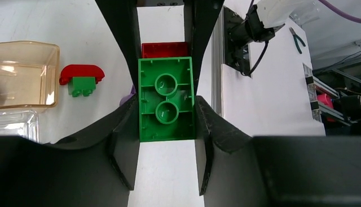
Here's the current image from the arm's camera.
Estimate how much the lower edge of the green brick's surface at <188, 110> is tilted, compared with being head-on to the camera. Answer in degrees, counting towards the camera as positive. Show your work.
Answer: Normal (right, down, forward): (0.07, -0.07, -1.00)
Result: 2
